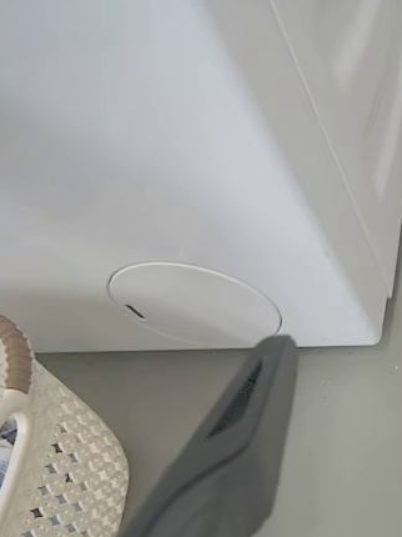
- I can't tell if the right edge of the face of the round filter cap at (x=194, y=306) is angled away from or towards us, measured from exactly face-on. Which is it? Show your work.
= Normal (right, down, forward): [-0.27, 0.83, -0.48]
Result: Towards
